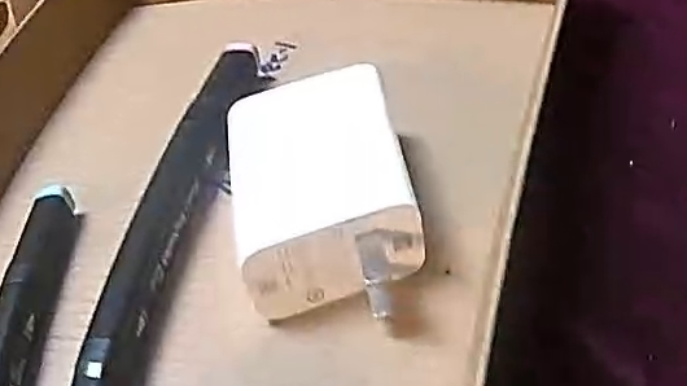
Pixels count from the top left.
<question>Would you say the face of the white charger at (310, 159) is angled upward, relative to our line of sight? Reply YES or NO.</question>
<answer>YES</answer>
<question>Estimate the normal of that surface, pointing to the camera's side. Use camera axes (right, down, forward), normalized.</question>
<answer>[-0.18, -0.67, -0.72]</answer>
